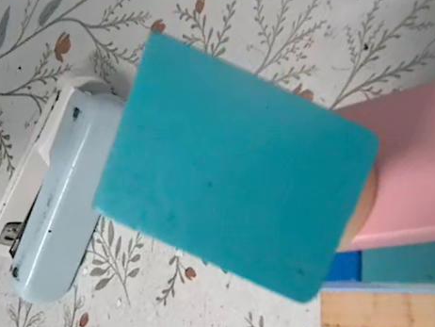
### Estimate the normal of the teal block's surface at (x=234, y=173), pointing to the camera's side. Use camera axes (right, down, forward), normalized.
[-0.01, 0.09, -1.00]

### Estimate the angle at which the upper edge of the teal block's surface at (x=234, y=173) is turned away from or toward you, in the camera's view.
Toward by 6 deg

